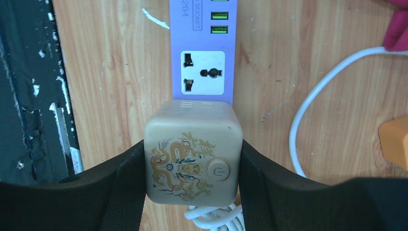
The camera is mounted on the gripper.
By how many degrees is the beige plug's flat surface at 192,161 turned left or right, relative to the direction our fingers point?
Left by 2°

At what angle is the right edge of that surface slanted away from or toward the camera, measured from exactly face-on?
Toward the camera by 5°

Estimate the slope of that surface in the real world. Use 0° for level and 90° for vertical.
2°

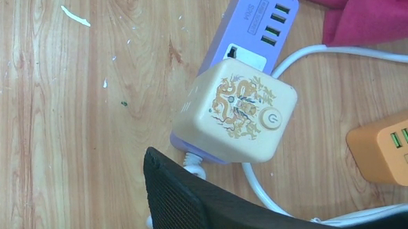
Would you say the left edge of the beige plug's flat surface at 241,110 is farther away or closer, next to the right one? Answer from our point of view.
Closer

